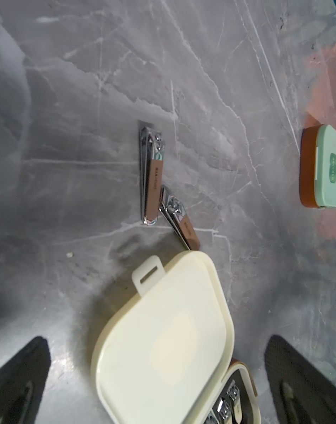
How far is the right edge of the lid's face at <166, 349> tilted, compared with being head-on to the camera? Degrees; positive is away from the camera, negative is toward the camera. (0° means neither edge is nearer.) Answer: 45
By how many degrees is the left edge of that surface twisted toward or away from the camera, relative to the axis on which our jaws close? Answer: 41 degrees toward the camera.
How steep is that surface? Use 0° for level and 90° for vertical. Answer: 1 degree.
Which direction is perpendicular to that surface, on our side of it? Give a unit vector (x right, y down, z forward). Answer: x=0.67, y=0.00, z=-0.75
